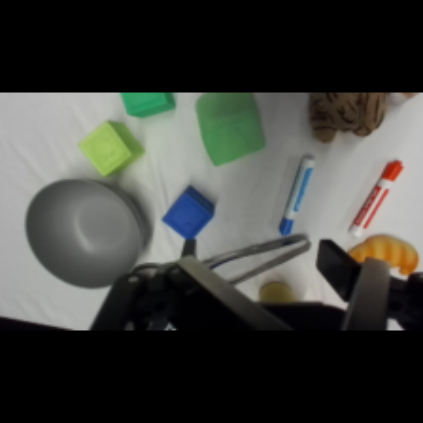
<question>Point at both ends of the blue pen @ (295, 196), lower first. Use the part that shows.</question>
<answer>(282, 235) and (310, 155)</answer>
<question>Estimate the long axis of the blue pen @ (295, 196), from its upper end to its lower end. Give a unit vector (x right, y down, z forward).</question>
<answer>x=-0.24, y=0.94, z=0.24</answer>
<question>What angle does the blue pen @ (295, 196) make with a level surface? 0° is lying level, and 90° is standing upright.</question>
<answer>1°</answer>
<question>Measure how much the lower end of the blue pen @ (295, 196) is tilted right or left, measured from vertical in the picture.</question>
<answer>left by 19°</answer>
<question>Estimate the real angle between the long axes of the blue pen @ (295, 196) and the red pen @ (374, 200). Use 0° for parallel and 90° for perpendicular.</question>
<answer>7°</answer>
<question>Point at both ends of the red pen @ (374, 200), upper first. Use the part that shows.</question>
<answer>(397, 161) and (353, 235)</answer>
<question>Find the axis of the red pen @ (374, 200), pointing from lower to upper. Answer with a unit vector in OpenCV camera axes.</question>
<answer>x=0.34, y=-0.90, z=-0.27</answer>
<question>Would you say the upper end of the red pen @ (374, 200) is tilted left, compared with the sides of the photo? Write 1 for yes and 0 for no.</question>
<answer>0</answer>
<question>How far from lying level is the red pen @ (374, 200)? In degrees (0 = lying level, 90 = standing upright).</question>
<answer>1°</answer>
